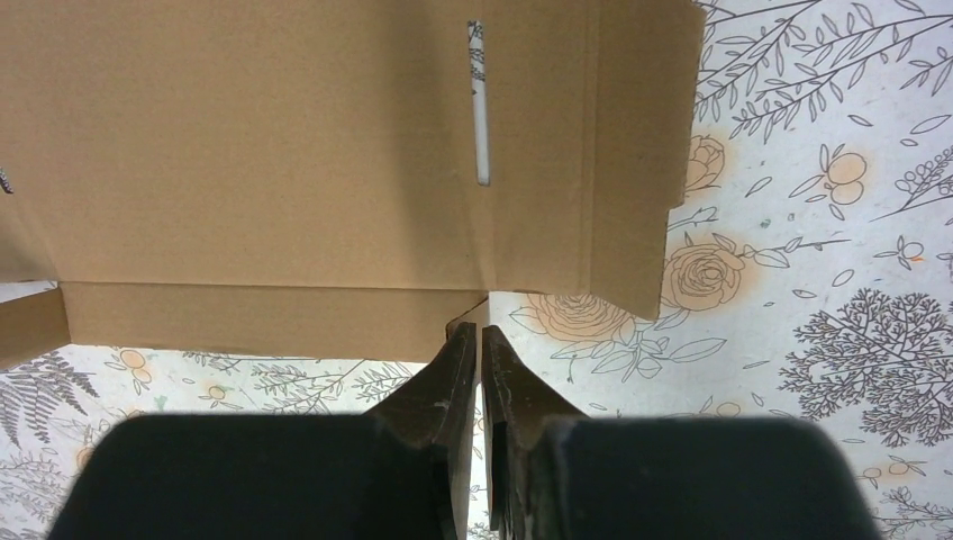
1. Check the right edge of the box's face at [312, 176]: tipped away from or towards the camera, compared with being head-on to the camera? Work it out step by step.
Normal (right, down, forward): x=-0.17, y=0.41, z=-0.90
Result: towards
